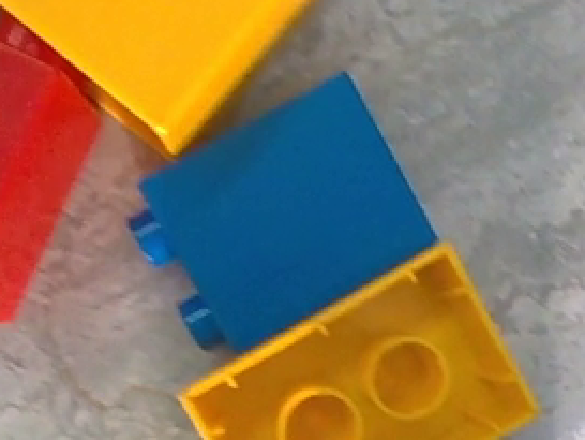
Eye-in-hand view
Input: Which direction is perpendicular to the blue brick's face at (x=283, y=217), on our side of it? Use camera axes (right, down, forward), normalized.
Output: (0.02, -0.13, -0.99)
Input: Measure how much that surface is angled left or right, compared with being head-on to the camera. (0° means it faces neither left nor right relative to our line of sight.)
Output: 1 degree right
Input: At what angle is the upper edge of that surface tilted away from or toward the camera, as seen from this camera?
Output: 8 degrees away from the camera
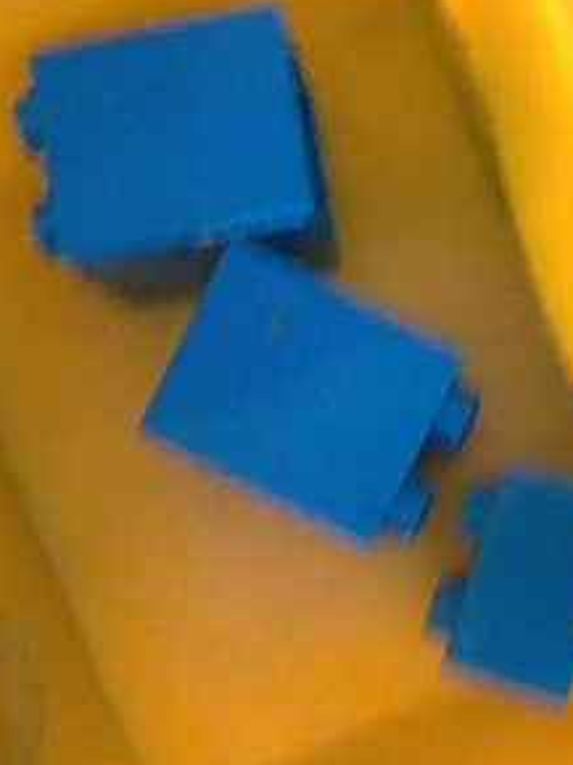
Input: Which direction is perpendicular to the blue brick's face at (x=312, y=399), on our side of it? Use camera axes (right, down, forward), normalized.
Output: (-0.18, -0.13, -0.97)
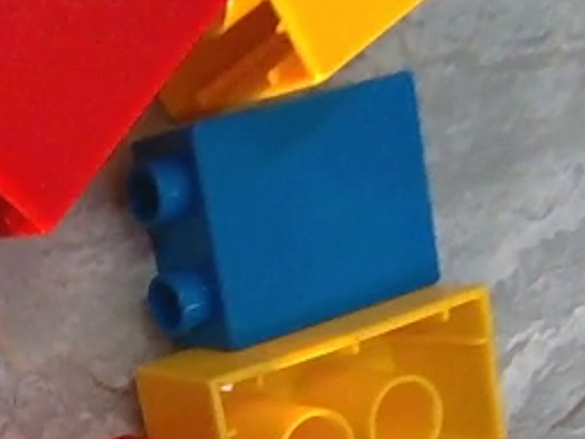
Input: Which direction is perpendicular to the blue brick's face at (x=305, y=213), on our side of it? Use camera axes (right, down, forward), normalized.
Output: (0.63, -0.06, -0.78)
